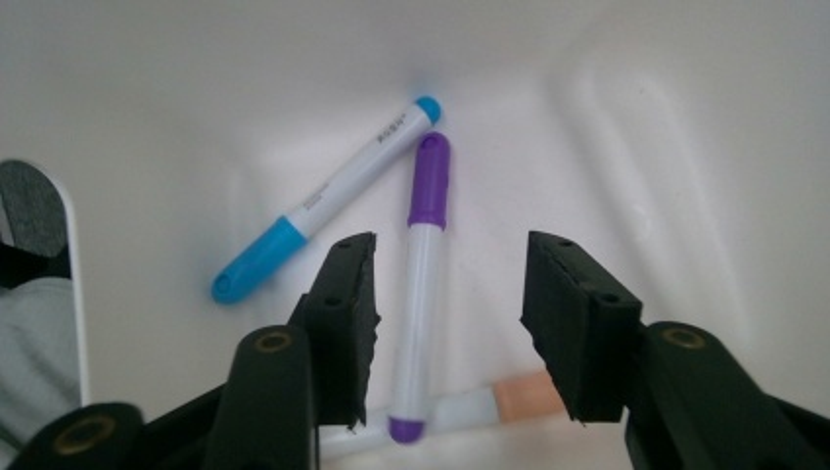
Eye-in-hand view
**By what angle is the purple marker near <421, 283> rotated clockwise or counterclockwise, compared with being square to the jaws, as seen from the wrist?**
CW by 6°

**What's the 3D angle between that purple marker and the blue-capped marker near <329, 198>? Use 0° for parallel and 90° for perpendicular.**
39°

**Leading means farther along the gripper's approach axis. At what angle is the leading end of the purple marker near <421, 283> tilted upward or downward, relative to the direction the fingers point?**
up by 63°

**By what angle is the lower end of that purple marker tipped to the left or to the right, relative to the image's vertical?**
left by 5°

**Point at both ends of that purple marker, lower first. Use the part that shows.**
<405, 443> and <435, 133>

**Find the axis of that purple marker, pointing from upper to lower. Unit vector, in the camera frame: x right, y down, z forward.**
x=-0.10, y=0.98, z=-0.16

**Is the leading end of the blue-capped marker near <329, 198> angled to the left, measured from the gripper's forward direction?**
no

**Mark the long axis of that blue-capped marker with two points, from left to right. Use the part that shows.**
<216, 300> and <437, 102>

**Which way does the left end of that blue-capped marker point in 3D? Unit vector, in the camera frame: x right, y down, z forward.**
x=-0.70, y=0.68, z=-0.21

